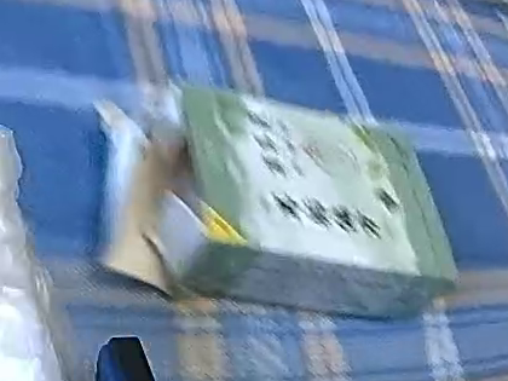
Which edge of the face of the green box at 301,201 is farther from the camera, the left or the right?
The right edge.
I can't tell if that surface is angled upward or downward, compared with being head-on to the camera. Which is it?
Upward.
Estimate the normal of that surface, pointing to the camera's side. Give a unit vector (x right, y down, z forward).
[0.47, -0.61, -0.64]
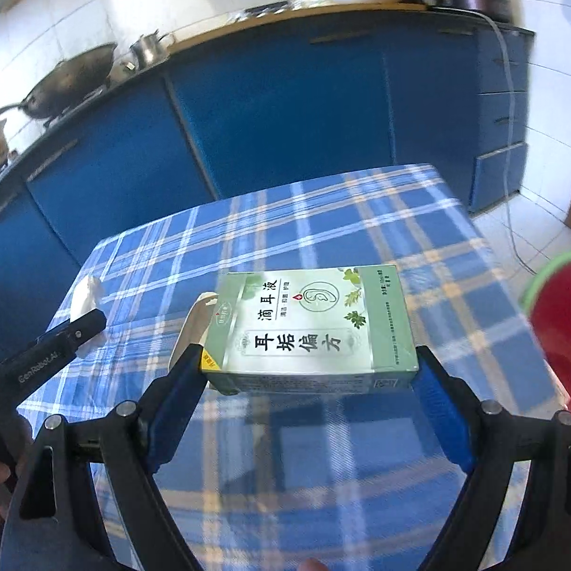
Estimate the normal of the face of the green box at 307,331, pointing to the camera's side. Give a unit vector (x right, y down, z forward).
[-0.13, -0.65, -0.75]
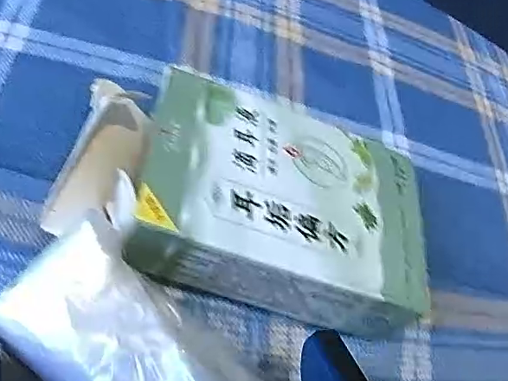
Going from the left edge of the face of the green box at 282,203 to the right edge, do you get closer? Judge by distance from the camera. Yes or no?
No.
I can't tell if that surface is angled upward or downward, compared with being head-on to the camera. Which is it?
Upward.
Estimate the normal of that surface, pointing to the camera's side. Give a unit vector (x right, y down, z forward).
[0.43, -0.52, -0.74]
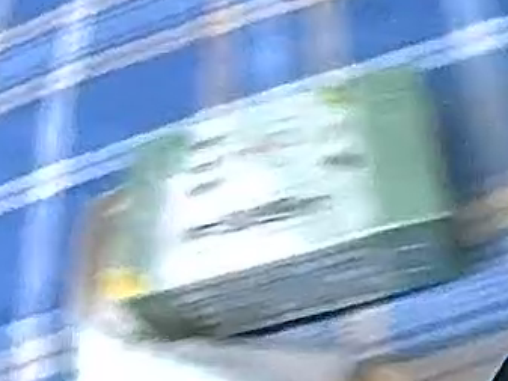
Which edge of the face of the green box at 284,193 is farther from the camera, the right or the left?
The left edge.
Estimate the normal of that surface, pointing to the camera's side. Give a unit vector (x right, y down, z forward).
[-0.34, -0.64, -0.69]
